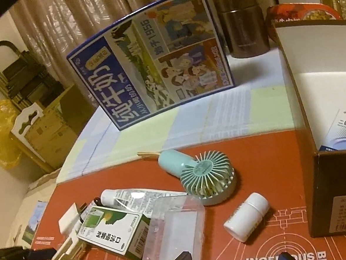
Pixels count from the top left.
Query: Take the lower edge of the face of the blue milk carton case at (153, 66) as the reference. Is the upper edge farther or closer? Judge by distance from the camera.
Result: Closer.
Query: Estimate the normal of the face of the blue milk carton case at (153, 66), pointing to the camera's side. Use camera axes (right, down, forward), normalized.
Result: (-0.06, 0.61, -0.79)
